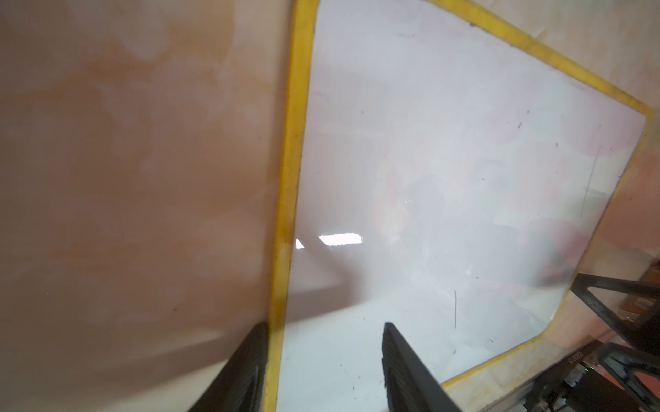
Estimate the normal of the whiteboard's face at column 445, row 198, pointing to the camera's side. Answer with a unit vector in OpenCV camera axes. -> (0.40, 0.36, -0.84)
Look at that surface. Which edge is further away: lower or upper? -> lower
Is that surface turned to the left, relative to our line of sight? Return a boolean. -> false
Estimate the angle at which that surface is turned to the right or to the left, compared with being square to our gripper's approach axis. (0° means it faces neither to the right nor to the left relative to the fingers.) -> 23 deg right
